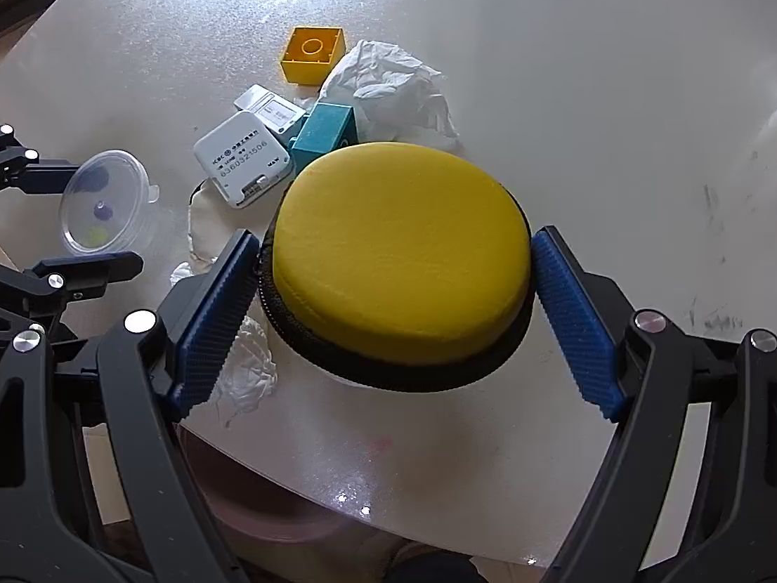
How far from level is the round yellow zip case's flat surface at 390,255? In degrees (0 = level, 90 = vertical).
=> 17°
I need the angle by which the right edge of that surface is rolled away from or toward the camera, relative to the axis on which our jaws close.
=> 4° away
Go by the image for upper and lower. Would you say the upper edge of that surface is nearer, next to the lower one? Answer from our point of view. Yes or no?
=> No
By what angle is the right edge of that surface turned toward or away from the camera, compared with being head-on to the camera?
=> 5° away
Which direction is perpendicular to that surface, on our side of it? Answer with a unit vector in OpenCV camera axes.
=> (0.07, -0.47, -0.88)
